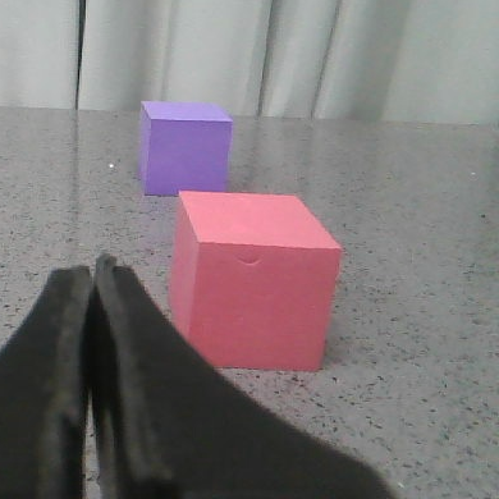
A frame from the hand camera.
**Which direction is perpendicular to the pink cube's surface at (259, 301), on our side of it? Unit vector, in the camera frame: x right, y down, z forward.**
x=0.17, y=0.46, z=-0.87

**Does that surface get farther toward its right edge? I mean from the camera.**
yes

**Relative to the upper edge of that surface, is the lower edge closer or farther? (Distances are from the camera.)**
farther

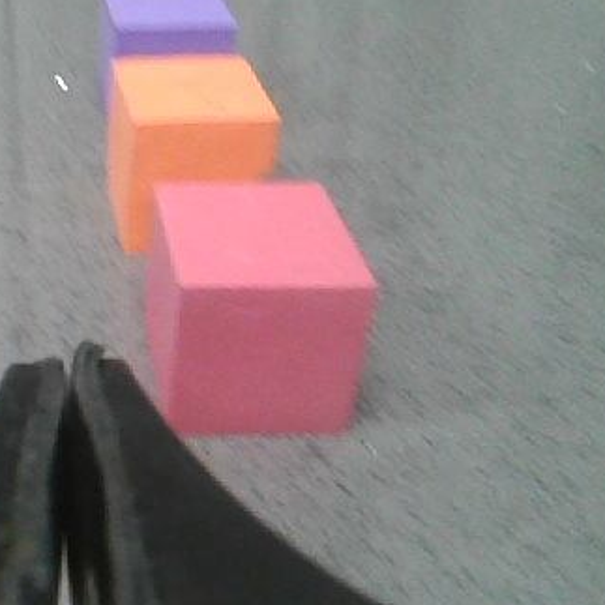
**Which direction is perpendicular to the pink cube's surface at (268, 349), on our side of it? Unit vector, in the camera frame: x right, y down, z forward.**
x=0.19, y=0.62, z=-0.76

